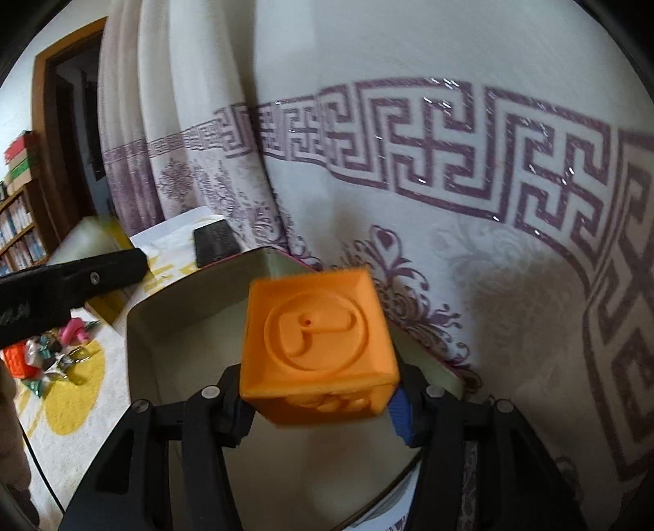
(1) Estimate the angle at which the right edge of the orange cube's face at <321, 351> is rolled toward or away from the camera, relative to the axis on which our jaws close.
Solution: toward by 4°
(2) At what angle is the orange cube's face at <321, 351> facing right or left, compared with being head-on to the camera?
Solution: left by 4°
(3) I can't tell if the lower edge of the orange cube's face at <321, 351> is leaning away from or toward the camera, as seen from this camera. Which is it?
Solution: toward
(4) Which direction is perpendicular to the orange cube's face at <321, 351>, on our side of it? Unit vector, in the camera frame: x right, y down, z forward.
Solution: (-0.05, -0.70, -0.71)
